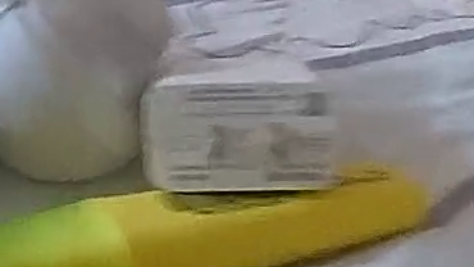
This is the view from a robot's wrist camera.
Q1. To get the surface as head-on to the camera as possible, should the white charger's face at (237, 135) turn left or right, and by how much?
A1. turn it 3 degrees left

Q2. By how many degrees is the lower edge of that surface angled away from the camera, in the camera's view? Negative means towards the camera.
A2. 6

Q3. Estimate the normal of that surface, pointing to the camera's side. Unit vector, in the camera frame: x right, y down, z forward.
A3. x=0.06, y=0.11, z=-0.99

